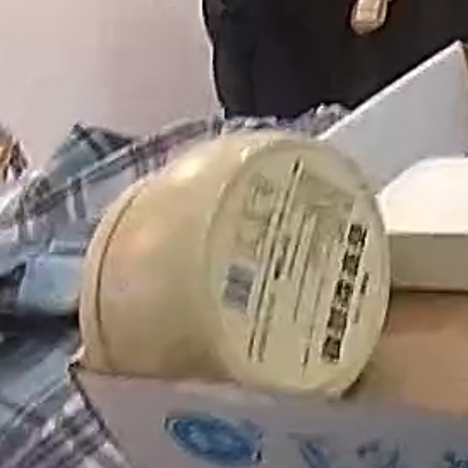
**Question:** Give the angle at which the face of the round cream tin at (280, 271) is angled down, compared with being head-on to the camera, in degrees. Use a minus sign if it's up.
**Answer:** -10

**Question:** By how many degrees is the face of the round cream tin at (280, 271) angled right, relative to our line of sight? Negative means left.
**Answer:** 44

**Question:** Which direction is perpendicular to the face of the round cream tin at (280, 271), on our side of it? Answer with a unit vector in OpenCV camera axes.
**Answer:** x=0.66, y=-0.16, z=-0.74

